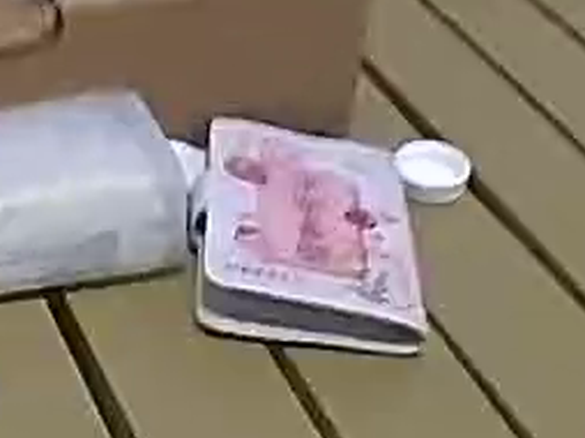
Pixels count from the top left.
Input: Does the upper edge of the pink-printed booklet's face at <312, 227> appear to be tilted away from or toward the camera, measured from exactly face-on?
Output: Away.
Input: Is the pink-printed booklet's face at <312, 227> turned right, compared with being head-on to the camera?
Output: Yes.
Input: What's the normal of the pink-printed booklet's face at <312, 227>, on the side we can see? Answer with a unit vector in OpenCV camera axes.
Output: x=0.26, y=-0.80, z=-0.54
